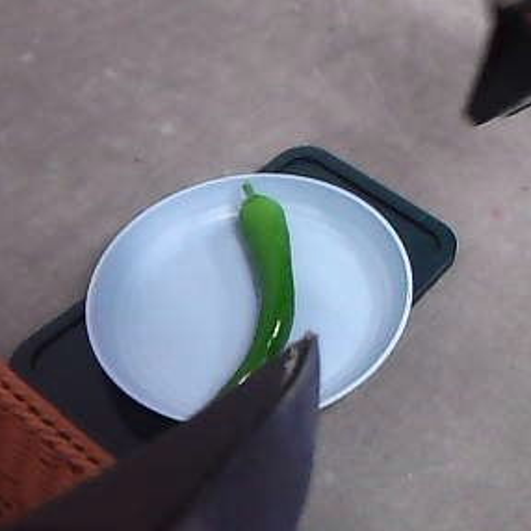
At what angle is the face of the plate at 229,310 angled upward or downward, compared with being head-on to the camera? 36 deg up.
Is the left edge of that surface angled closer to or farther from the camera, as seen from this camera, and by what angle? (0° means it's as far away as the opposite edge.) 8 deg farther.
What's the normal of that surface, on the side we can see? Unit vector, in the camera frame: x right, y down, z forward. [-0.08, -0.62, -0.78]
